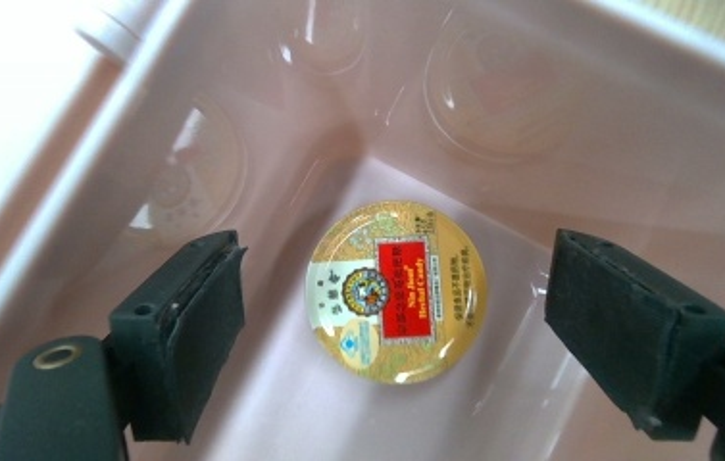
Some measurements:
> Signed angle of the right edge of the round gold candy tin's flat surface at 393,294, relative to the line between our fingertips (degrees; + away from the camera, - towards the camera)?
1
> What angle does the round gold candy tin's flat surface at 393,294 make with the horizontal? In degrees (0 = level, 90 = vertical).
2°
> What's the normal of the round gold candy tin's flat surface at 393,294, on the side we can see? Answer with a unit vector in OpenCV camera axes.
x=0.04, y=-0.13, z=-0.99
